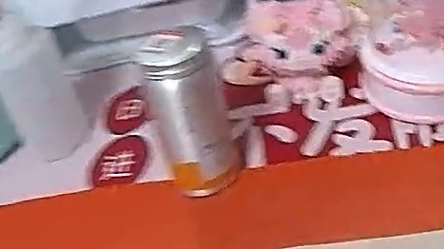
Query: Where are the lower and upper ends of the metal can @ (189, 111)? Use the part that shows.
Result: (214, 193) and (167, 29)
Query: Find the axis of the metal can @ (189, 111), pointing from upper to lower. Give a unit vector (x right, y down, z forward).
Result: x=0.24, y=0.83, z=0.50
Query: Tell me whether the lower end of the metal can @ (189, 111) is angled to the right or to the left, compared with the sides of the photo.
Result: to the right
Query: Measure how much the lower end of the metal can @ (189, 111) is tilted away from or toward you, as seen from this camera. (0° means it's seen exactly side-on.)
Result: away from me by 29 degrees
